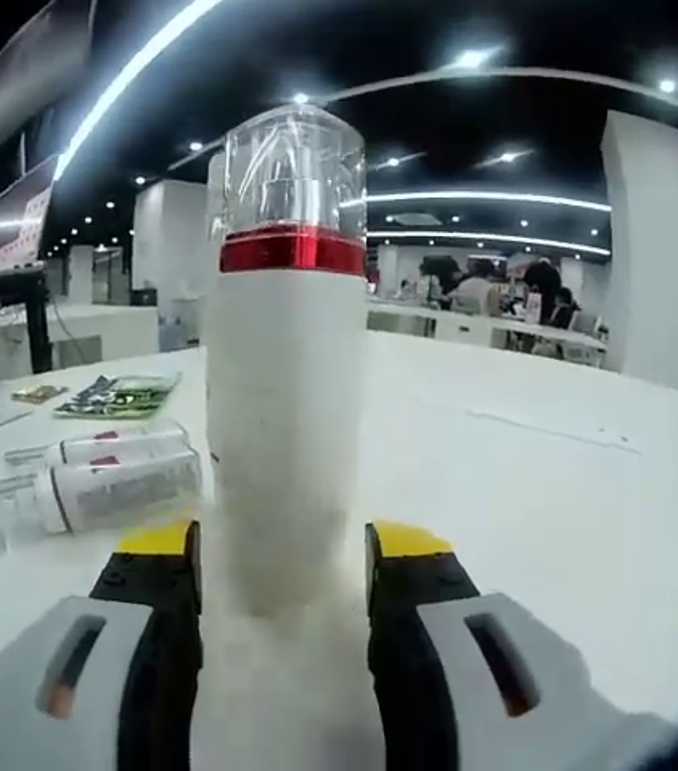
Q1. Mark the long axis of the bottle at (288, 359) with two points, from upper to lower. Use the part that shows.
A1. (297, 104) and (278, 615)

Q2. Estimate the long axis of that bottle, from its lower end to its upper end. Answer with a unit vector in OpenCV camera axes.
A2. [0.07, -0.98, -0.19]

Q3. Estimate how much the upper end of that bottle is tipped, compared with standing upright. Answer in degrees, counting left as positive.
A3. -1

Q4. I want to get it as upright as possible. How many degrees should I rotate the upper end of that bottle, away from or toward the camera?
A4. Turn it 5 deg toward the camera

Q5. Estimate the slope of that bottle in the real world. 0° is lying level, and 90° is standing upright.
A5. 85 deg

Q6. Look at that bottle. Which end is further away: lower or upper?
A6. The lower end

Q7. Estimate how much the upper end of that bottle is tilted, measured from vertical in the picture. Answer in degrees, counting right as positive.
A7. 2

